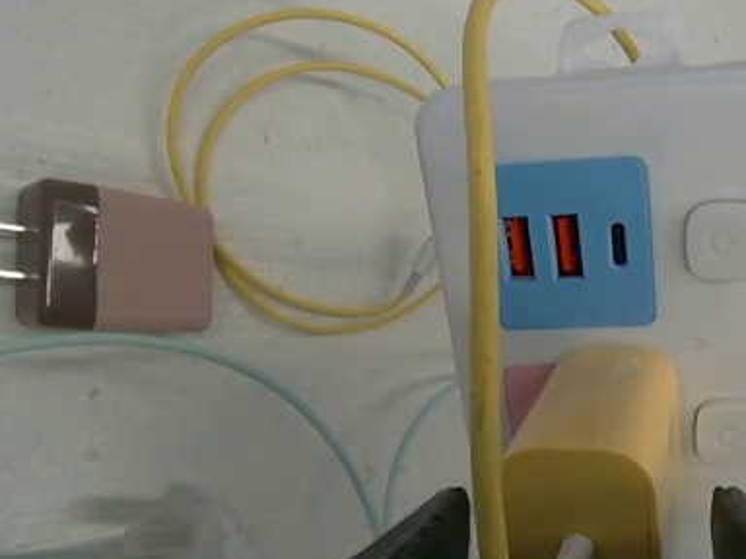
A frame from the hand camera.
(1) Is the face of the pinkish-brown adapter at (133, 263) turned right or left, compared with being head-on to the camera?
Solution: Right.
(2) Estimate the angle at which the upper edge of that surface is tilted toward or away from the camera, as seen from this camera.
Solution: Away by 5°.
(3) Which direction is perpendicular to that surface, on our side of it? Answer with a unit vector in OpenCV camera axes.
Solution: [0.56, -0.06, -0.82]
